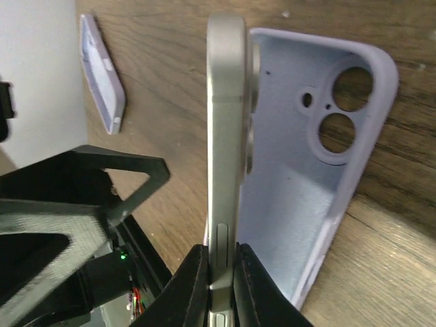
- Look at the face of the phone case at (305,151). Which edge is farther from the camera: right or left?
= left
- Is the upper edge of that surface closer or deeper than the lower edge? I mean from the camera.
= closer
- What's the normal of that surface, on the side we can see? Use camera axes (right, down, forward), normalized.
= x=-0.80, y=0.17, z=-0.57
